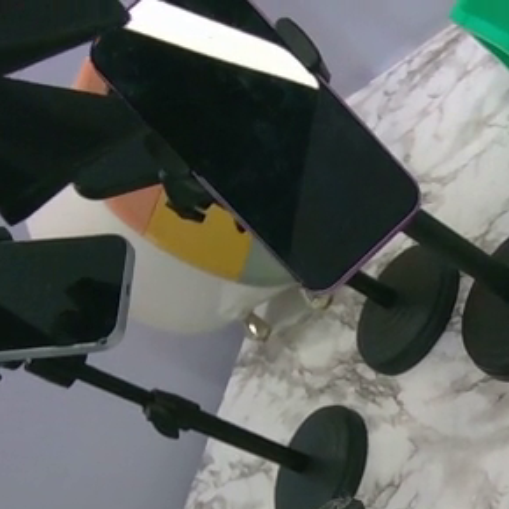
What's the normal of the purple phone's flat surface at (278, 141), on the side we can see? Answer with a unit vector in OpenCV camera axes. [-0.25, -0.17, -0.95]
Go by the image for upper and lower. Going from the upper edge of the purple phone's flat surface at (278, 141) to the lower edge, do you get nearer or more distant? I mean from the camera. nearer
